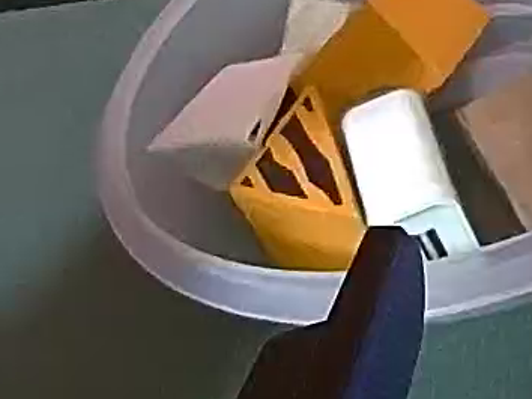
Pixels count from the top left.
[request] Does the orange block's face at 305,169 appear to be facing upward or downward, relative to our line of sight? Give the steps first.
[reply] Normal (right, down, forward): (-0.38, -0.68, -0.62)
Result: Upward.
